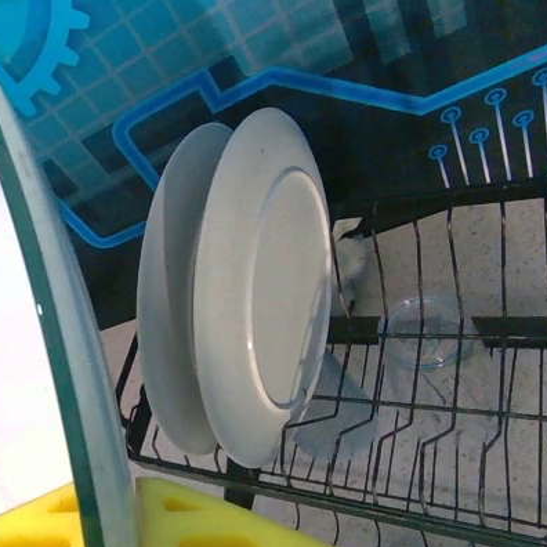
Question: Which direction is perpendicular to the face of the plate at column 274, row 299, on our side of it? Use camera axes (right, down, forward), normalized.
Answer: x=0.93, y=0.04, z=-0.37

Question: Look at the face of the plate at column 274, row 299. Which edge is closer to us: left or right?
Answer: Left

